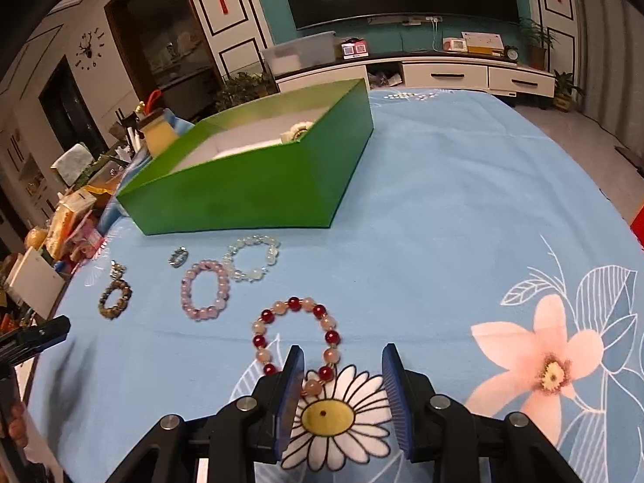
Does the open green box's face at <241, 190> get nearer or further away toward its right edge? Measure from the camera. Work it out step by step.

Normal (right, down, forward): (-0.29, 0.72, -0.63)
Result: Nearer.

